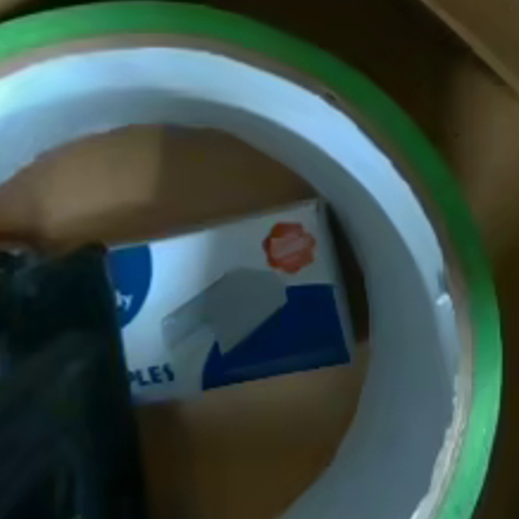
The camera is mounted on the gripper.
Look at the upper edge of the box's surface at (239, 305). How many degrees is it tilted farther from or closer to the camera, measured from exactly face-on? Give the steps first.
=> Normal (right, down, forward): x=-0.15, y=0.23, z=-0.96
Result: 17° closer.
